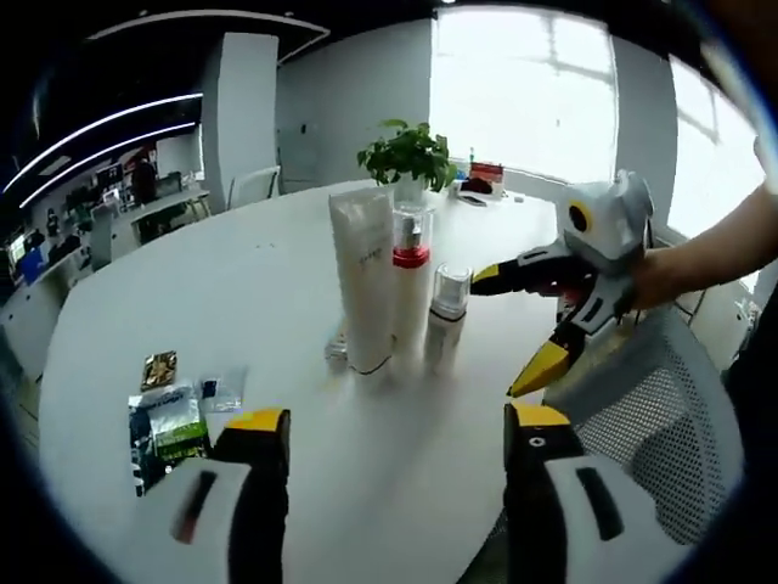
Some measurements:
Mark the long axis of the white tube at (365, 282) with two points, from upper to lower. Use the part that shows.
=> (361, 188) and (372, 375)
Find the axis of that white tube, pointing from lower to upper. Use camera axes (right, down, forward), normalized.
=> (-0.01, -0.87, -0.49)
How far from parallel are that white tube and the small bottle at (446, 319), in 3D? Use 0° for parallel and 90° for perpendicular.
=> 4 degrees
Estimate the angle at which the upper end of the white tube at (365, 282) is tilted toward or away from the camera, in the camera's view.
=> toward the camera by 32 degrees
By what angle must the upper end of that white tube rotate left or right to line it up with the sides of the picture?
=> turn it right by 3 degrees
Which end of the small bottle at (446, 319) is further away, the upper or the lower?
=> the lower end
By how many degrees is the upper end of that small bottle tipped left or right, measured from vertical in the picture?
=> right by 12 degrees
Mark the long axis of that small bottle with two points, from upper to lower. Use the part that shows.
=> (456, 266) and (434, 373)
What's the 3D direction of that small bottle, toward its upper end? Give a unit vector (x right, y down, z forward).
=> (0.05, -0.88, -0.47)
